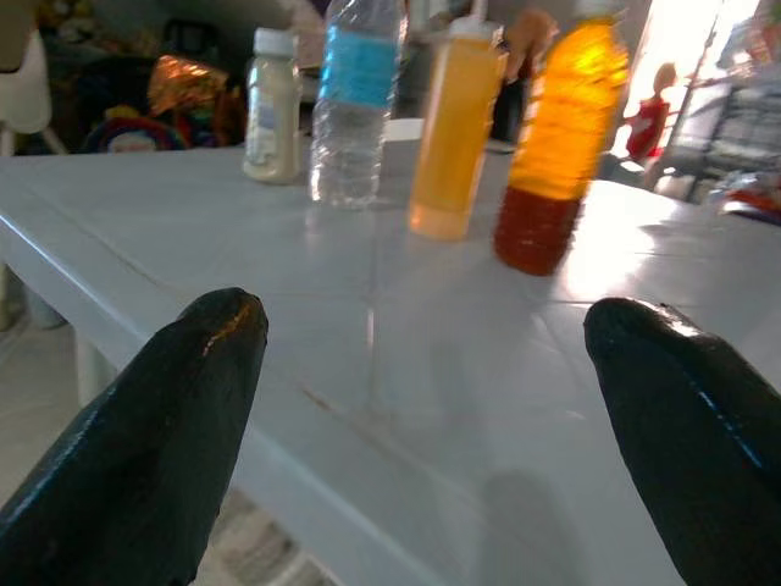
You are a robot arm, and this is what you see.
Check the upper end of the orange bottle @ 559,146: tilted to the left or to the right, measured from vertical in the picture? Right
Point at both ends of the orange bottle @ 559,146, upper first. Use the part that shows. 612,0 and 516,269
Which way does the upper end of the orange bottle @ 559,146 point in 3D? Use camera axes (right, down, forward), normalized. [0.22, -0.88, -0.41]
